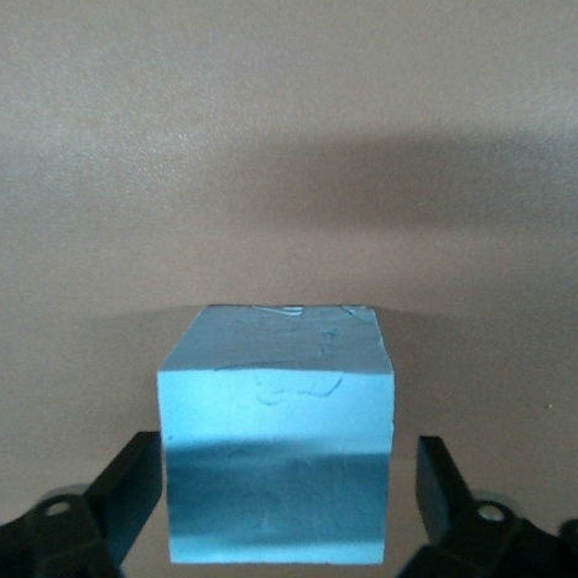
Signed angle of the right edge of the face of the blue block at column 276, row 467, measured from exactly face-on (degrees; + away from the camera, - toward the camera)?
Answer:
-5
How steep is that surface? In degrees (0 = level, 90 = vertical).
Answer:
2°
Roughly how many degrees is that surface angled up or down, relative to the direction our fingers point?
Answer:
7° down
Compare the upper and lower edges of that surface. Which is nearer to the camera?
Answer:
upper
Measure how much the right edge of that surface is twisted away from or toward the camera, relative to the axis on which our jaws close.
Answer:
1° away
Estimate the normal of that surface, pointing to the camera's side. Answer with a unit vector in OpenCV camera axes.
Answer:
x=-0.05, y=0.21, z=-0.98
